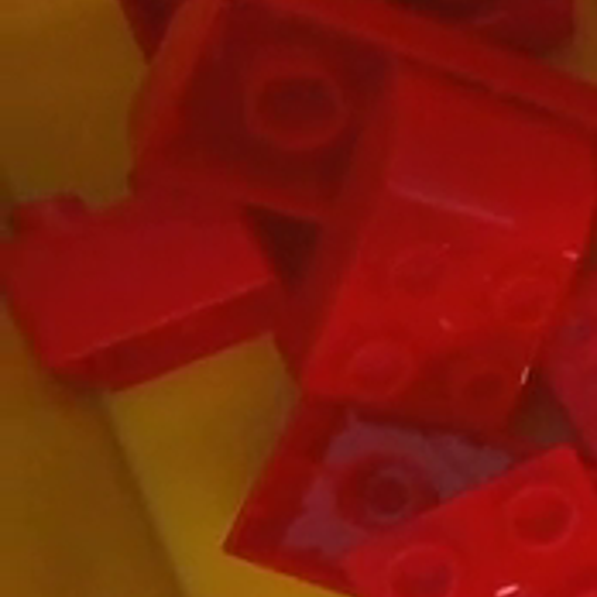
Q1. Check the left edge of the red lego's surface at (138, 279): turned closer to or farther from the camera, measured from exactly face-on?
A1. Farther from the camera

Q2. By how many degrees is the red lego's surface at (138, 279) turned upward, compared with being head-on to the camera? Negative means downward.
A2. 11

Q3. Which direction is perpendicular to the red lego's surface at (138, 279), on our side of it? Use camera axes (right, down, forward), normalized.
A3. (-0.17, -0.17, -0.97)

